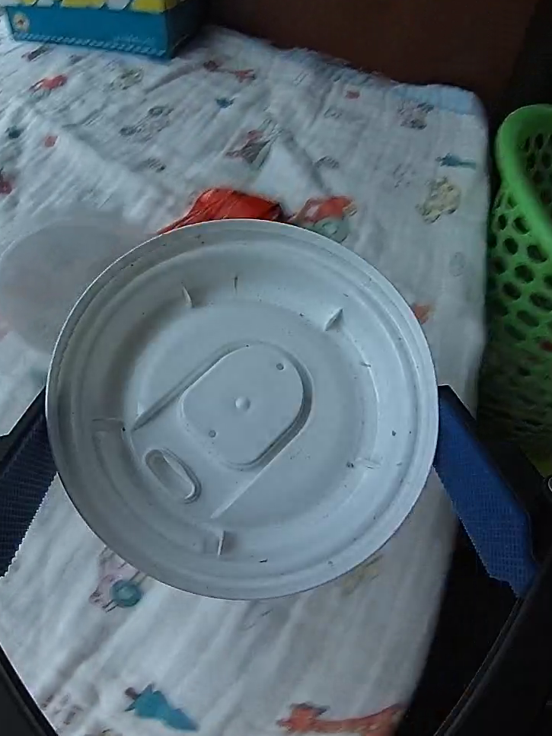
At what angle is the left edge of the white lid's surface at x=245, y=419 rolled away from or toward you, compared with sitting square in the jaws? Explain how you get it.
Normal (right, down, forward): (0.01, -0.27, -0.96)
Line between the fingertips: (1.00, 0.00, 0.08)
Result: 4° away from me
